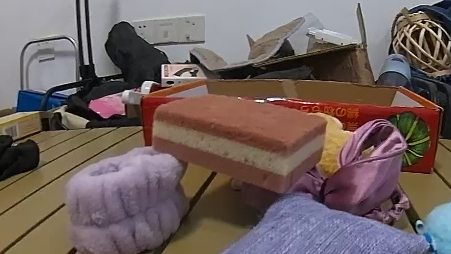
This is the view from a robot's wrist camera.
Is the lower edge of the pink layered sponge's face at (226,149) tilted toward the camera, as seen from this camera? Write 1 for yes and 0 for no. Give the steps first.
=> Normal (right, down, forward): (-0.53, 0.08, -0.84)
Result: 0
